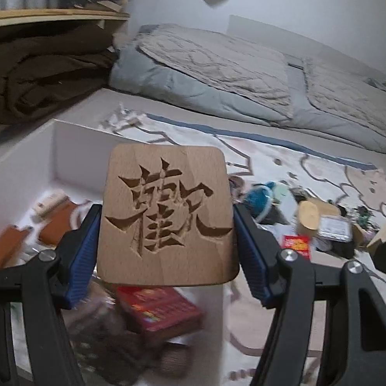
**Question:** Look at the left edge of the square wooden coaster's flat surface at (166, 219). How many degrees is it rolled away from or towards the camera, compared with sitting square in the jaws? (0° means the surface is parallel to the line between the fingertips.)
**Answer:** towards by 2°

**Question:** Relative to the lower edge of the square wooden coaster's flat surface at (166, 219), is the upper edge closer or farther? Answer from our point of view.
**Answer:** farther

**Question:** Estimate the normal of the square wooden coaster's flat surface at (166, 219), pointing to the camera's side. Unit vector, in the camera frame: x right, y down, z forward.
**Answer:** x=0.15, y=-0.43, z=-0.89

